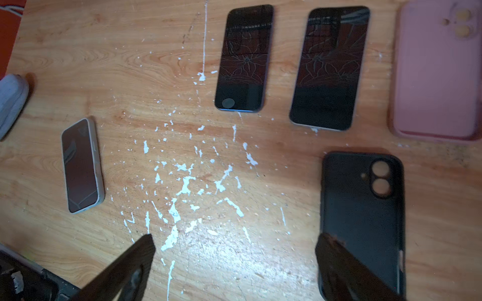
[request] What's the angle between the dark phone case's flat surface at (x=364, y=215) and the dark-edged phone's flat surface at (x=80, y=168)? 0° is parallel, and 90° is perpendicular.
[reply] 0°.
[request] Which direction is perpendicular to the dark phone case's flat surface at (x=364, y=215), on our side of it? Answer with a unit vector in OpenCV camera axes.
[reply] [-0.25, -0.11, -0.96]
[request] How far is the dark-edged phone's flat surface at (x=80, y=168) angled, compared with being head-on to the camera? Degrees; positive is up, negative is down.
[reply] 6
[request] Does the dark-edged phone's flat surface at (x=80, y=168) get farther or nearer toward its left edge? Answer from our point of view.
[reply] Farther.
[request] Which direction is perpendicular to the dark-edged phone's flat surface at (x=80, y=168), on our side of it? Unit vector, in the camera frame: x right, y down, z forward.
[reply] [-0.24, -0.11, -0.96]
